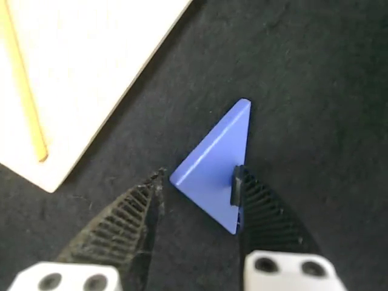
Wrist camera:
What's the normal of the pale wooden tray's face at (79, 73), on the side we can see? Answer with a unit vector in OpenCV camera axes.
x=0.02, y=0.30, z=-0.95

